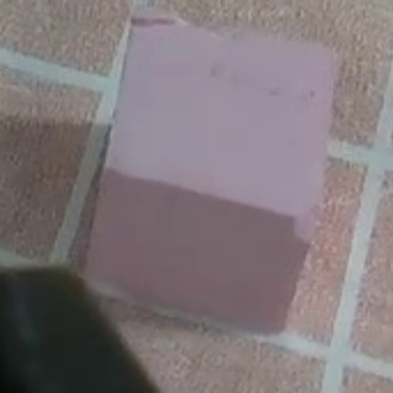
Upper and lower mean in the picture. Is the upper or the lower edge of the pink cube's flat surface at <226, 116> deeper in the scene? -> upper
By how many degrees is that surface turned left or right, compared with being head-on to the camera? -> right by 10°
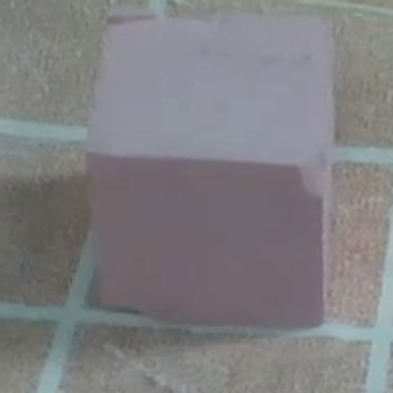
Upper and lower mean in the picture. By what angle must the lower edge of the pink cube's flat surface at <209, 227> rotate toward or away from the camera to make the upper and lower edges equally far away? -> turn it toward the camera by 45°
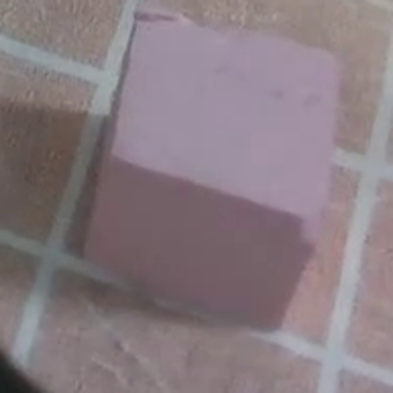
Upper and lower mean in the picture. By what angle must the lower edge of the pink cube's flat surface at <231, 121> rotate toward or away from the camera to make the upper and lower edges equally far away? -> turn it away from the camera by 36°
